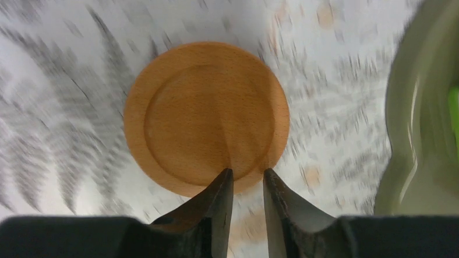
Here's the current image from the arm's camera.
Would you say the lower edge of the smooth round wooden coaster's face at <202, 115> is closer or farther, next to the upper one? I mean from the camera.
farther
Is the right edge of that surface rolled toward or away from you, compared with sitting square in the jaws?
away from me
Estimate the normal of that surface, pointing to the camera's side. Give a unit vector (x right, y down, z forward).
[0.08, 0.32, -0.94]
